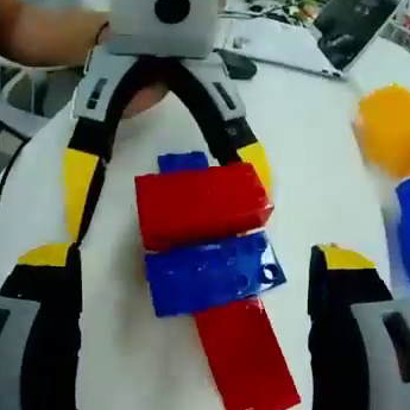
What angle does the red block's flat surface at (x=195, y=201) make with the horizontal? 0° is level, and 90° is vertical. 6°
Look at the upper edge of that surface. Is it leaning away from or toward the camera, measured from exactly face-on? away from the camera
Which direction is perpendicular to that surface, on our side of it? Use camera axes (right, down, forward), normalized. (0.10, -0.47, -0.87)
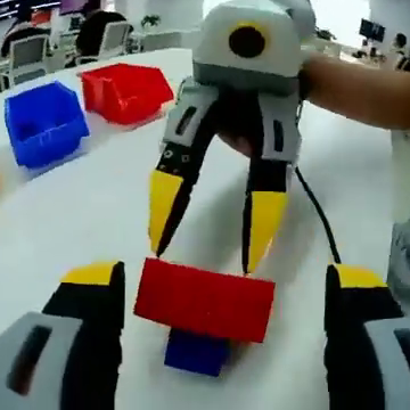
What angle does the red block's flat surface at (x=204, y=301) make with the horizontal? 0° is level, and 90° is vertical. 30°
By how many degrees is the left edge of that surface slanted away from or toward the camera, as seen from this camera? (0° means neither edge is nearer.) away from the camera by 2°
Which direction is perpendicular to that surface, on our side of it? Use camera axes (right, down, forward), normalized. (-0.03, -0.28, -0.96)
